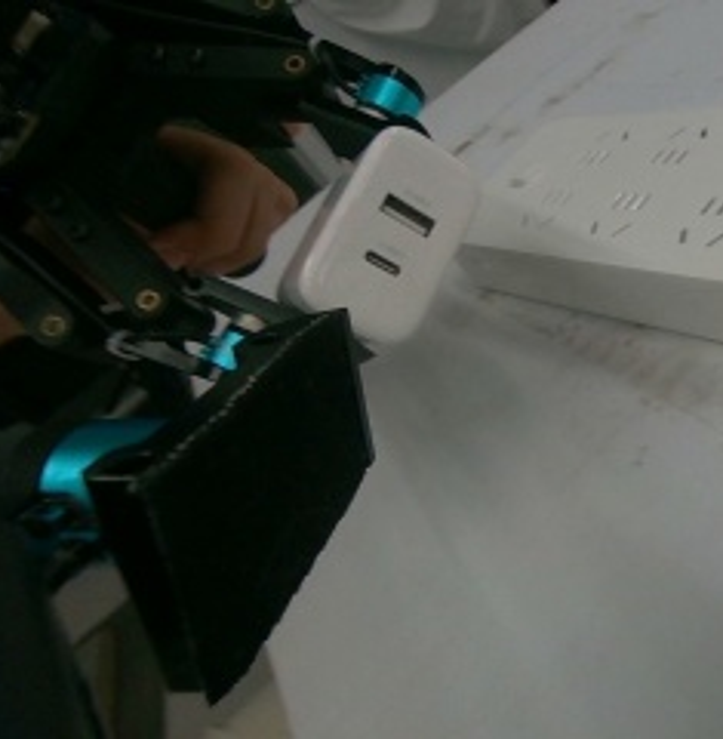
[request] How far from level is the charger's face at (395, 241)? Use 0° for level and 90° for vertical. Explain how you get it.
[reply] Normal (right, down, forward): (0.18, -0.01, -0.98)
Up: (-0.64, -0.64, -0.43)
Result: 72°
